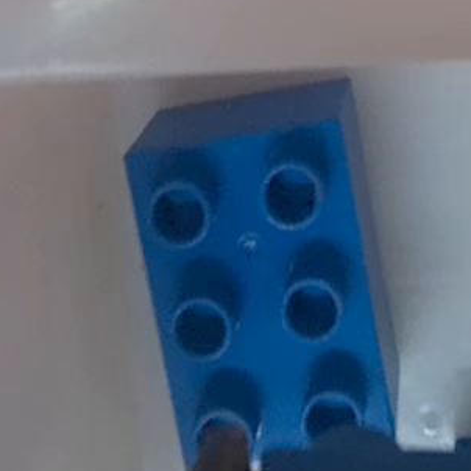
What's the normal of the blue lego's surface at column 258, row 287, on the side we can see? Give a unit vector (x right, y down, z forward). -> x=-0.13, y=0.38, z=-0.92
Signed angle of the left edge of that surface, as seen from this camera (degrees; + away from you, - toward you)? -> 7
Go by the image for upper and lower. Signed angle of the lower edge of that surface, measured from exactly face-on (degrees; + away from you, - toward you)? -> 25
